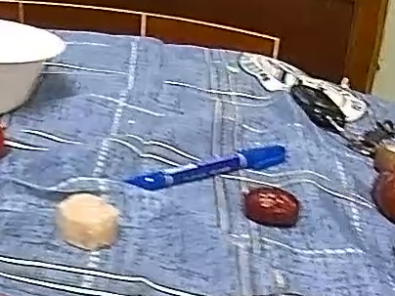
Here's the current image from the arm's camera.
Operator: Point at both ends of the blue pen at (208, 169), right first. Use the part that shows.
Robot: (288, 152) and (128, 188)
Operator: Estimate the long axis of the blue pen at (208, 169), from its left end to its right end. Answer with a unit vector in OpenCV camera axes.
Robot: x=0.72, y=-0.17, z=0.68
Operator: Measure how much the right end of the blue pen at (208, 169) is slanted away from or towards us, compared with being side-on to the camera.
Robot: away by 44°
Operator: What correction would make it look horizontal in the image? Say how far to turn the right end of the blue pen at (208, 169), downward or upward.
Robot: turn it down by 13°
